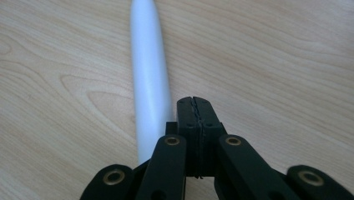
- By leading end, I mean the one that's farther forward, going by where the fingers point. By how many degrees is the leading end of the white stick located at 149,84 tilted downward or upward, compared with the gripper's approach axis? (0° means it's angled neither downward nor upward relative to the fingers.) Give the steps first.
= Ends: upper 146,0; lower 152,162
Axis, lower to upper (right, down, forward): (-0.08, -0.96, 0.26)
Fingers: (-0.01, -0.30, 0.96)
Result: Up by 57 degrees
